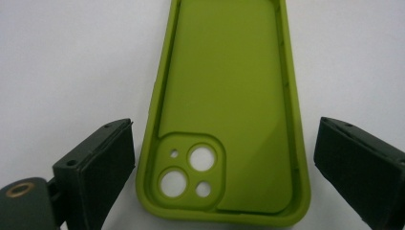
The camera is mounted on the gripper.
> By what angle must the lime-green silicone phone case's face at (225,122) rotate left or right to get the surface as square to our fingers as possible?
turn it 1° left
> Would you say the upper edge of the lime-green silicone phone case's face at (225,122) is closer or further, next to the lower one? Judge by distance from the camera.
further
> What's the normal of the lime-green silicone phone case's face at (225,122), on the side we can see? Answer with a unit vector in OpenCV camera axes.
[0.01, -0.39, -0.92]
